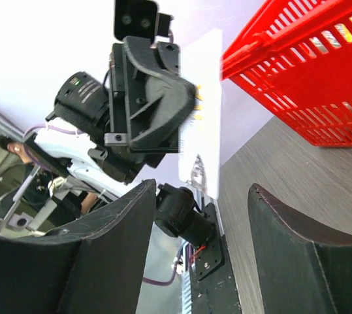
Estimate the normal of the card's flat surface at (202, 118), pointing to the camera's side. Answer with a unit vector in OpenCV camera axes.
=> (-0.94, 0.04, -0.33)
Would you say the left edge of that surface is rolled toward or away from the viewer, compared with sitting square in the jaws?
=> Away from the viewer
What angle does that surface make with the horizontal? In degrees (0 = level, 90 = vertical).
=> 41°
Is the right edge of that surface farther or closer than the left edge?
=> Closer
